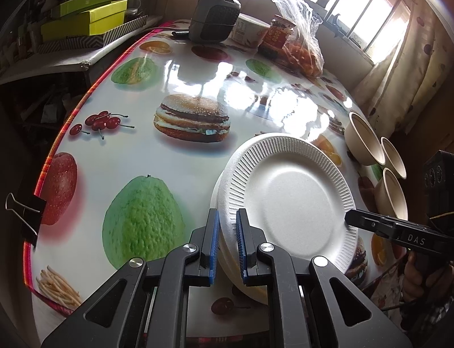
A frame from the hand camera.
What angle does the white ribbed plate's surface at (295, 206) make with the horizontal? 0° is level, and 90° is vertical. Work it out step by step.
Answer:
Normal (right, down, forward): x=0.30, y=-0.47, z=-0.83
Up: x=0.30, y=-0.46, z=-0.84
Result: 0°
